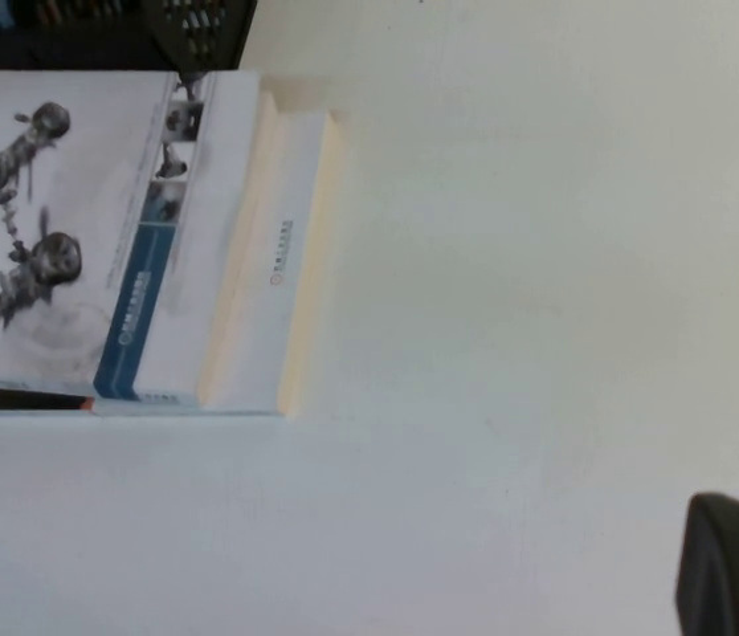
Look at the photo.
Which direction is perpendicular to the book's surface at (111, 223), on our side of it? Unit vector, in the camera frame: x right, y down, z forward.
(-0.15, -0.37, -0.92)
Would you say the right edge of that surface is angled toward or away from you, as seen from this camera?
Toward.
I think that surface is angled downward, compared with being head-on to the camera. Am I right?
No.
